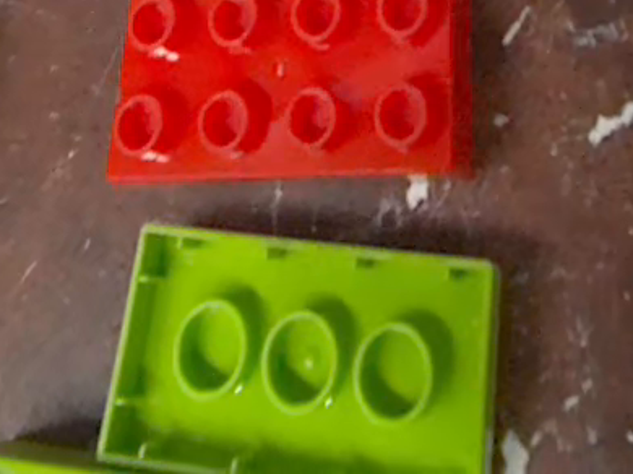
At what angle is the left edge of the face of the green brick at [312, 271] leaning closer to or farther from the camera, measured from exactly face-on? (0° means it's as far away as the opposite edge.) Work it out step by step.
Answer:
Normal (right, down, forward): (-0.33, -0.03, -0.94)
Result: 20° farther
